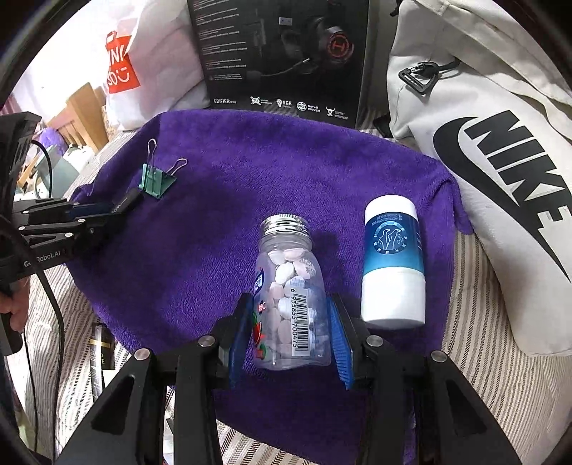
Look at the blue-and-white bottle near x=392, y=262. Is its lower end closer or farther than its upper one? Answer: Closer
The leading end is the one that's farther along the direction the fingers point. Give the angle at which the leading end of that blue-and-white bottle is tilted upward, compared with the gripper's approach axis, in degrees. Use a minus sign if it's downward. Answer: 46
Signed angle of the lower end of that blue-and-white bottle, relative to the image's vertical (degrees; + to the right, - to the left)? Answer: 2
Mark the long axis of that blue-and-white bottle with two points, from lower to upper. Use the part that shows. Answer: x=391, y=329 and x=387, y=194
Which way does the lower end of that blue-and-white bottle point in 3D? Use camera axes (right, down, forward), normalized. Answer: [-0.19, 0.84, -0.51]
